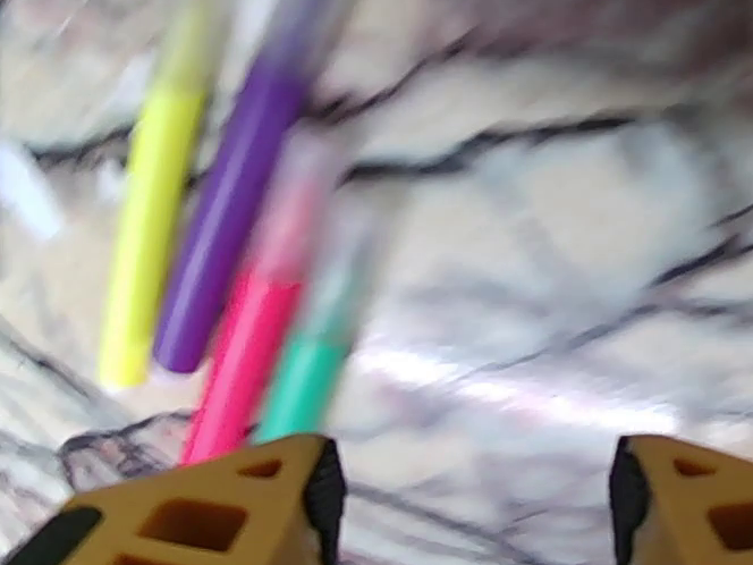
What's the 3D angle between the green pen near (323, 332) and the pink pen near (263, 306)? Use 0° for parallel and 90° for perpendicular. 10°
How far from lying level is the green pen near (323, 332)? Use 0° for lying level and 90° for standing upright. 14°
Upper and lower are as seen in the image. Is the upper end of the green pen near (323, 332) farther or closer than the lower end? closer
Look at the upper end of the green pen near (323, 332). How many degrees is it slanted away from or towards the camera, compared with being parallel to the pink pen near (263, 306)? away by 10°
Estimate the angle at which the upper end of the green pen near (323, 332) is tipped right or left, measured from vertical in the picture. right by 20°
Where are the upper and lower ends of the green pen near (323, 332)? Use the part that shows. (369, 211) and (280, 452)
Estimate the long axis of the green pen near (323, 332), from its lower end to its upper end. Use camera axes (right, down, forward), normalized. x=0.35, y=-0.91, z=-0.23
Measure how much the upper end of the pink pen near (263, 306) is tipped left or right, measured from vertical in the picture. right by 19°
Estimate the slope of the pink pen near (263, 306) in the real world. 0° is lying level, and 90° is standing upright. 5°
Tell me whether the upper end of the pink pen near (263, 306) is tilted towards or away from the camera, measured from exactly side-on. towards
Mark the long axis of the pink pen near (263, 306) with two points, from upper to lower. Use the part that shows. (326, 135) and (207, 473)
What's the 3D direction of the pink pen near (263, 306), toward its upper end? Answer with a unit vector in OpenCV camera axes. x=0.35, y=-0.85, z=-0.39
